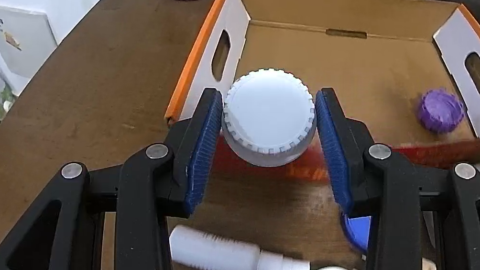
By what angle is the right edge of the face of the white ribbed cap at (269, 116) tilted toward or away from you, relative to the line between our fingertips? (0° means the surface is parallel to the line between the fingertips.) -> 2 deg toward
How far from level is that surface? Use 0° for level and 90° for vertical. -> 17 deg
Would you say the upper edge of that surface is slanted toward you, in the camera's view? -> No
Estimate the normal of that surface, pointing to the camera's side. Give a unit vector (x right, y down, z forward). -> [-0.11, -0.29, -0.95]
